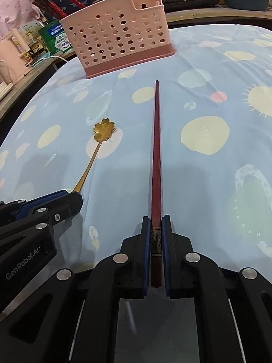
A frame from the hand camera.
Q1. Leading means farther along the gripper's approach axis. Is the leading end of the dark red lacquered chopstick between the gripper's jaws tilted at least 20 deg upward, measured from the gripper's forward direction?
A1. yes

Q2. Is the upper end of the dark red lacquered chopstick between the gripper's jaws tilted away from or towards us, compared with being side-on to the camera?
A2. away from us

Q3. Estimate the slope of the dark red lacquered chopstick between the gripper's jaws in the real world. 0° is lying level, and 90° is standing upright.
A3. 3 deg

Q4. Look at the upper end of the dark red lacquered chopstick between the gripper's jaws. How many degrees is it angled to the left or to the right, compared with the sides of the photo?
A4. 0 deg

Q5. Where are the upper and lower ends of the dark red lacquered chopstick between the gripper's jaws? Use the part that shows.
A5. (157, 80) and (156, 287)

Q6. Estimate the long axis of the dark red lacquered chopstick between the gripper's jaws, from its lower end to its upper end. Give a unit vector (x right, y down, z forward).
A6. [0.07, -0.83, 0.55]

